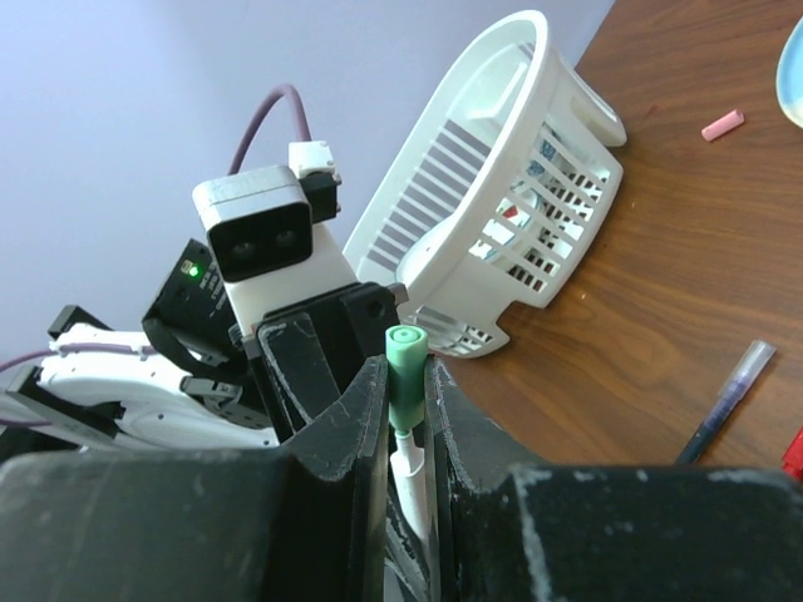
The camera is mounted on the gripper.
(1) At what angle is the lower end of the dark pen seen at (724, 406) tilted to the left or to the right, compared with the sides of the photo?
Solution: Left by 34°.
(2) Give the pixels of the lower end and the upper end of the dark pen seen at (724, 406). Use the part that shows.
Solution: (683, 468) and (767, 342)
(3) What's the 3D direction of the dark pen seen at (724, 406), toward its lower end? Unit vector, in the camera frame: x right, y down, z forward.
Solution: x=-0.49, y=0.86, z=0.10
